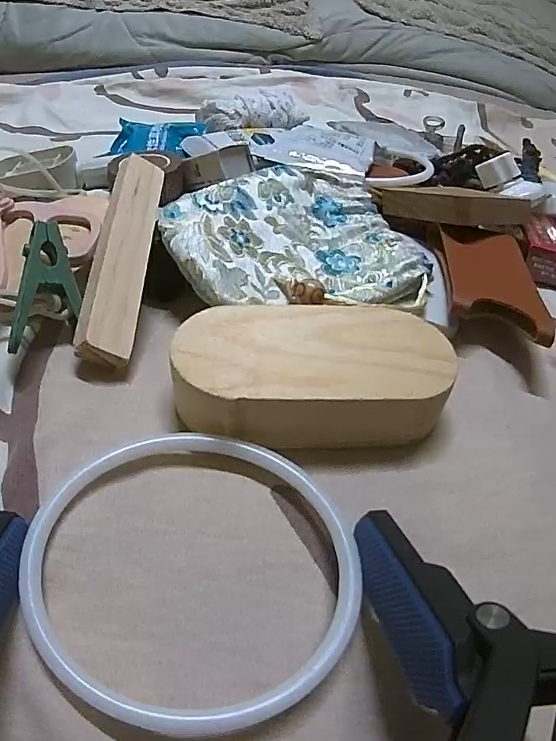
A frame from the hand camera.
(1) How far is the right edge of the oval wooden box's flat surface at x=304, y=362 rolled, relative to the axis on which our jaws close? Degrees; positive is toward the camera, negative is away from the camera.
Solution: 3
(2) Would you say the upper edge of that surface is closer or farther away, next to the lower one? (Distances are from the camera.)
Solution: farther away
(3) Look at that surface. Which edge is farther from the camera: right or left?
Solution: the right edge
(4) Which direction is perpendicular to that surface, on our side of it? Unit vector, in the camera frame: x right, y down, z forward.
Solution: x=0.10, y=-0.69, z=-0.72
